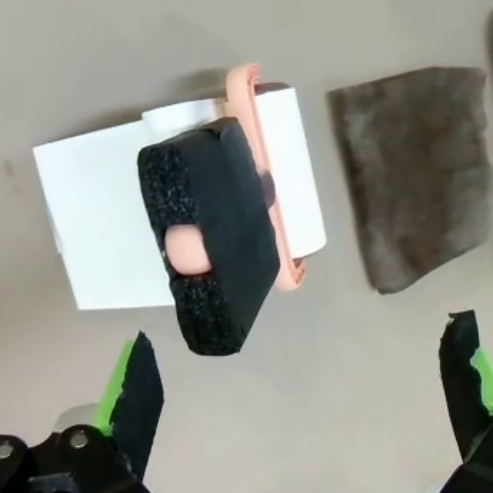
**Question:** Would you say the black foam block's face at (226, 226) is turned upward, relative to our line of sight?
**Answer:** yes

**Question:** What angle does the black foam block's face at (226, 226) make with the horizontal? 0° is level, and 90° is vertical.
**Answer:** 46 deg

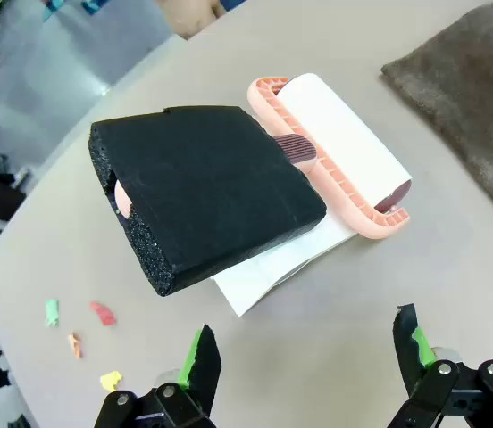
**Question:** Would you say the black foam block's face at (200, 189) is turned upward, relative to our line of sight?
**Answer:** yes

